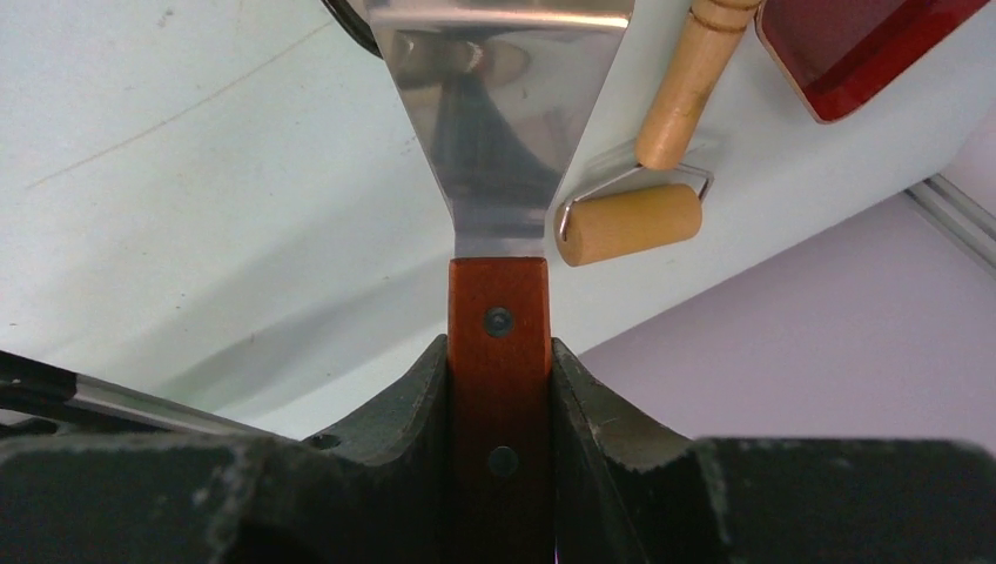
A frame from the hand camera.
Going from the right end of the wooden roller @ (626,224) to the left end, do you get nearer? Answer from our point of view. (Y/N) Y
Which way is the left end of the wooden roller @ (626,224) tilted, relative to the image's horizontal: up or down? Down
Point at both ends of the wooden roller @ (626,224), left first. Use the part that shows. (556,239) and (702,208)
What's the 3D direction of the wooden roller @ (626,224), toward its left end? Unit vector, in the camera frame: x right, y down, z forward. x=-0.93, y=0.22, z=-0.30
